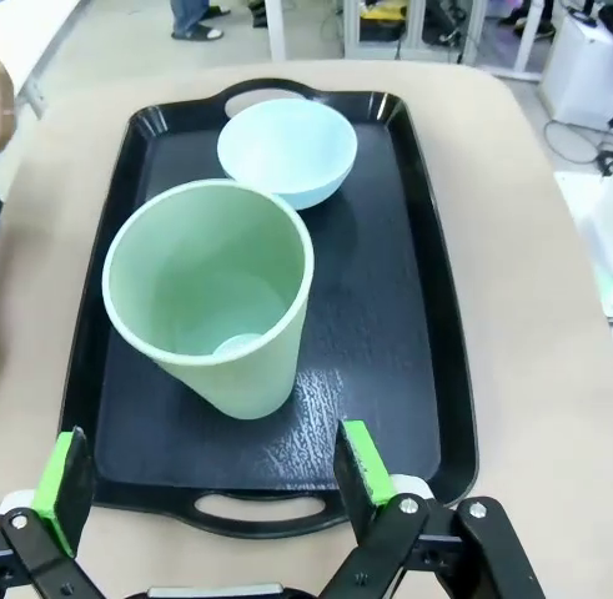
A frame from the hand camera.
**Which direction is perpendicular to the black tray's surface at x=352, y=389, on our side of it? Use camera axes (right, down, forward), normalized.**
(0.00, -0.46, -0.89)

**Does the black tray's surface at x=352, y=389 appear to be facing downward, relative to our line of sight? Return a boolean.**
False

